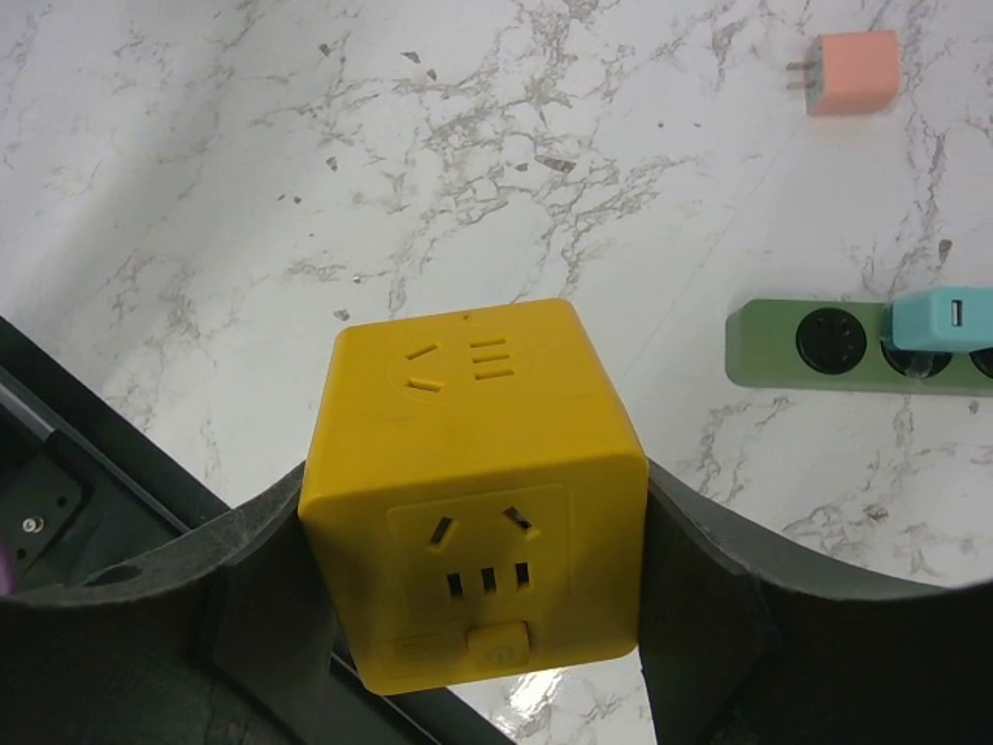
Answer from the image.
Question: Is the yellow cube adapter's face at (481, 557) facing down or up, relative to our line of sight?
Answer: down

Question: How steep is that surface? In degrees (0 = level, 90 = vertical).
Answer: 37 degrees

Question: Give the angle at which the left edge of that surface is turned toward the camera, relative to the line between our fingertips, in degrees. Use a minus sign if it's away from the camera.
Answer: 6

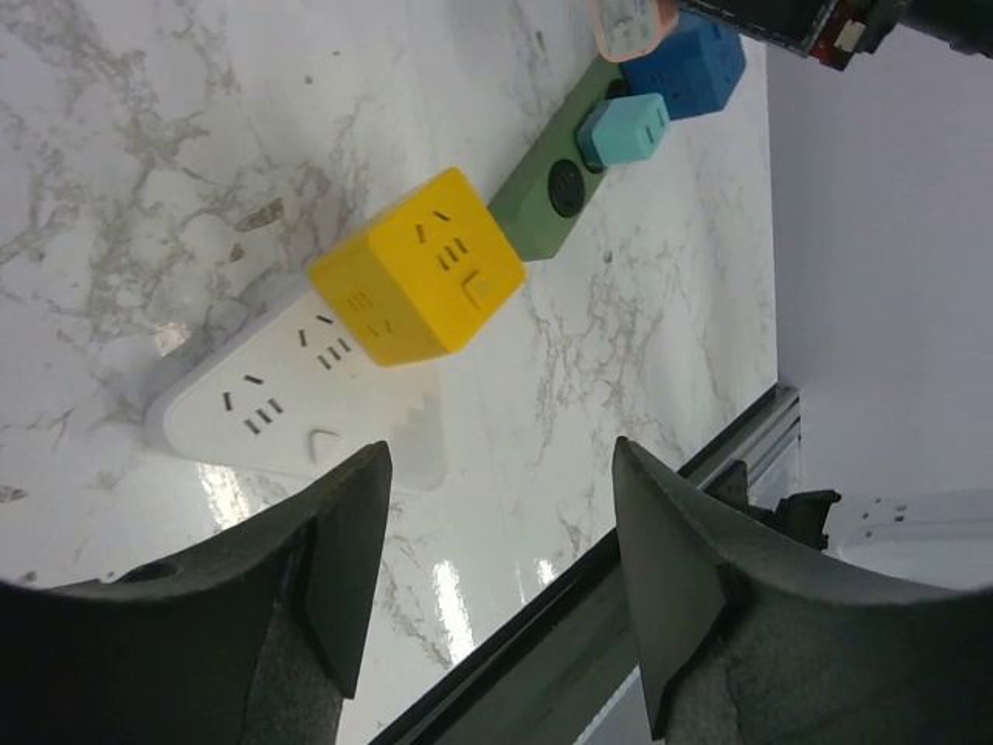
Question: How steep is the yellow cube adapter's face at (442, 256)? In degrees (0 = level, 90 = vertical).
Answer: 13 degrees

